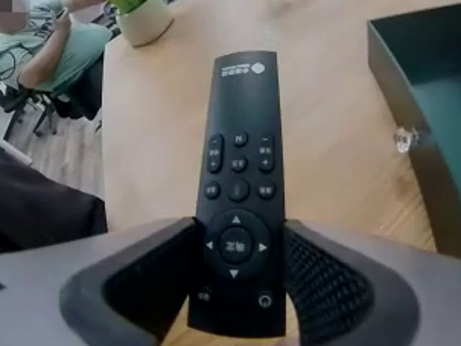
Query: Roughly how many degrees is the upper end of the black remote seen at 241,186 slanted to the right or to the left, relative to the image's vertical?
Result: 2 deg to the right
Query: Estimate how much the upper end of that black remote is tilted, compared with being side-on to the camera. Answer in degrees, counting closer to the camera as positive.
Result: -13
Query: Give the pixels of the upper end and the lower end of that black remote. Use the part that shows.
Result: 245,51 and 237,337
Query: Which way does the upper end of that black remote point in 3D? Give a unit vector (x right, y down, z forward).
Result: (0.05, -0.98, 0.21)
